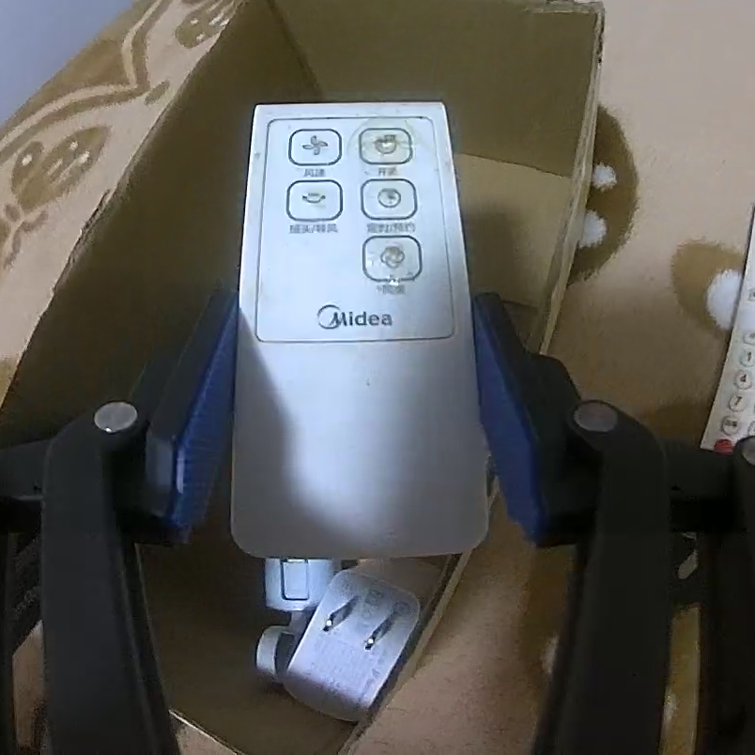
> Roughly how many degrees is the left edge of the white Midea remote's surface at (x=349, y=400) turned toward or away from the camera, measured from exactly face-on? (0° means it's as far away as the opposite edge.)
5° away from the camera
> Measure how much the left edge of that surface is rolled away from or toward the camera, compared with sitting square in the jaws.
5° away from the camera
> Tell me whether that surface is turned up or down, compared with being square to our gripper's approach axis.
up
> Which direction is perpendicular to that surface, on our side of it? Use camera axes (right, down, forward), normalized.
[-0.04, -0.12, -0.99]
